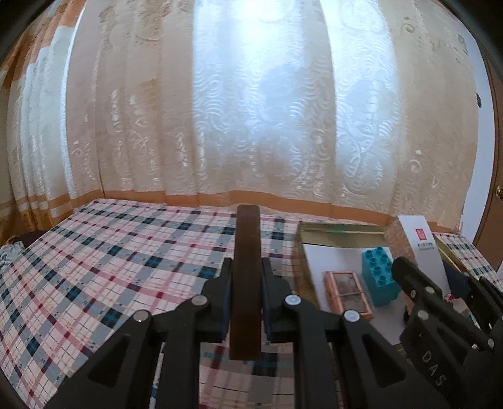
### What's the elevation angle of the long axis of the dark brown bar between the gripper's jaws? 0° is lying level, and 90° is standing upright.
28 degrees

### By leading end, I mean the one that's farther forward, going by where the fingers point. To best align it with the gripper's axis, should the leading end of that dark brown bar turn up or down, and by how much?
turn it down by 39 degrees

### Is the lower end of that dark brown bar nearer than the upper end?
yep

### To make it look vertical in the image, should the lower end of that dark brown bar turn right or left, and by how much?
turn it right by 1 degree

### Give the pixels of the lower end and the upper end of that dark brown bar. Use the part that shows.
(245, 360) and (247, 204)

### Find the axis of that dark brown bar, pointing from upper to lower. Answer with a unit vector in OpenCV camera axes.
x=0.00, y=0.78, z=-0.63

